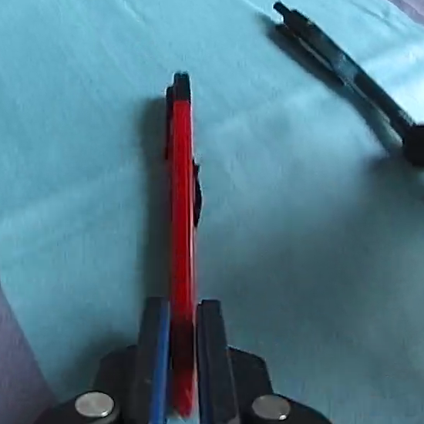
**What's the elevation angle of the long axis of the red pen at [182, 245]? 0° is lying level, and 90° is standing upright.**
1°

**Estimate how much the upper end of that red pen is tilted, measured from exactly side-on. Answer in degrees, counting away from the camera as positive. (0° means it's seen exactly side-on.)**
29

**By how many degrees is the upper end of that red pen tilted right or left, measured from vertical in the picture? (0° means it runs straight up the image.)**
0°

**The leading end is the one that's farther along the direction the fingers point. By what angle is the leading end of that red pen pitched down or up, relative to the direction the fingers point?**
up by 43°

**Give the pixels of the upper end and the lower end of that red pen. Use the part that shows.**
[182, 73] and [184, 417]

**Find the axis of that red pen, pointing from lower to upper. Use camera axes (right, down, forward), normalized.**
(-0.04, -0.87, 0.49)

